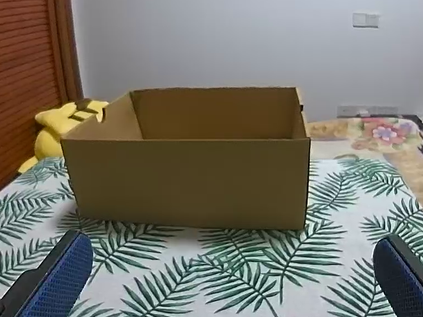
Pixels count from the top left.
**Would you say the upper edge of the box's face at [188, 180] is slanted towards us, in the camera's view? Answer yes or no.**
Yes

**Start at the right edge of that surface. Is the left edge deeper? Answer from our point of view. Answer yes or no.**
Yes

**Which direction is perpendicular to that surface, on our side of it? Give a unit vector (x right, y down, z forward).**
x=-0.16, y=0.47, z=-0.87

